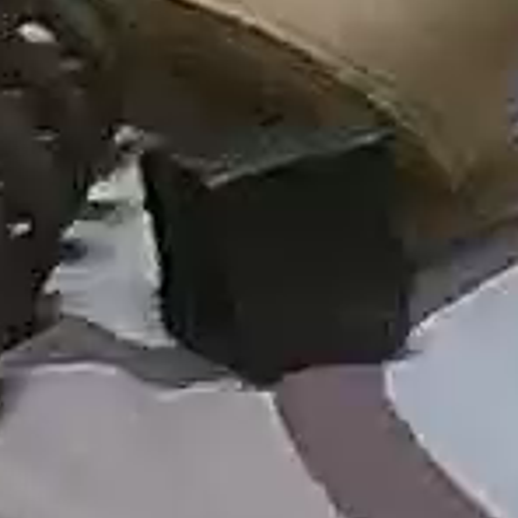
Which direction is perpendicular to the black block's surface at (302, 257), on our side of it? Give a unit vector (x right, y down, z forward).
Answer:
(0.40, -0.02, -0.92)
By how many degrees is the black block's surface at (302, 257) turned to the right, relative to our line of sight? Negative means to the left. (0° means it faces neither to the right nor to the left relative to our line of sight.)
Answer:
24
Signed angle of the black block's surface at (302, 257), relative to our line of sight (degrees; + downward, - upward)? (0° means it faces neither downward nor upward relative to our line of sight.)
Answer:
-1
